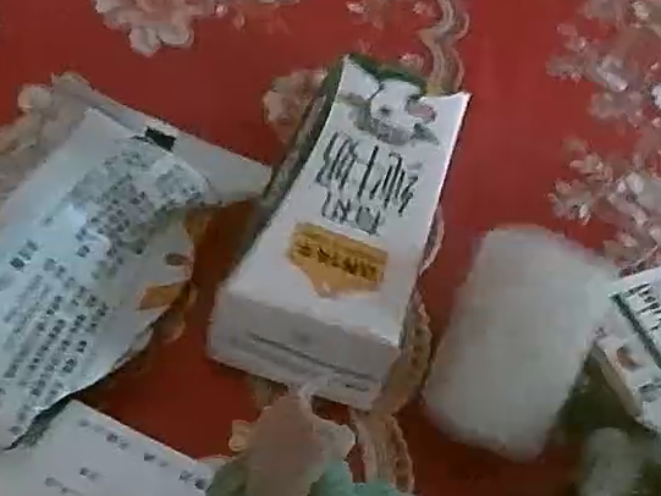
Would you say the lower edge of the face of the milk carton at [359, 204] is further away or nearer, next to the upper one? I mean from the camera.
nearer
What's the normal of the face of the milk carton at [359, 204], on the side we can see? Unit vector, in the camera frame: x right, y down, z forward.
(0.26, -0.62, -0.74)
